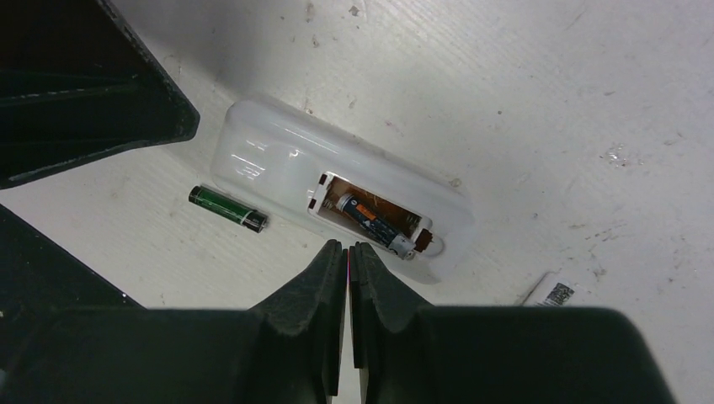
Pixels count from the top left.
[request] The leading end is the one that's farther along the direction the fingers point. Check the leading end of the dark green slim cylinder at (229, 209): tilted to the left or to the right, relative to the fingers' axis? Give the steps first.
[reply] Ends: left (191, 191); right (265, 225)
Axis, right to left (right, down, forward): [-0.91, -0.41, -0.01]
Fingers: [-0.01, -0.77, 0.64]
Result: to the left
